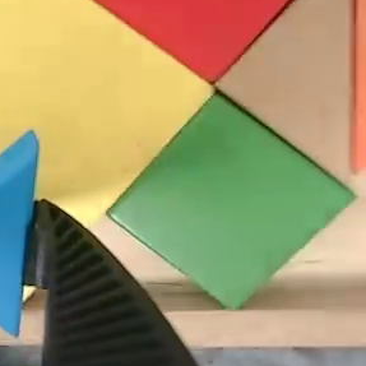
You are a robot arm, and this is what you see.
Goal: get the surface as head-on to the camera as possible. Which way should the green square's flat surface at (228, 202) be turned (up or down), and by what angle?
Turn it 23° up.
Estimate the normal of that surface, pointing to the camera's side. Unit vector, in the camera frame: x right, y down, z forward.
[0.00, 0.36, -0.93]
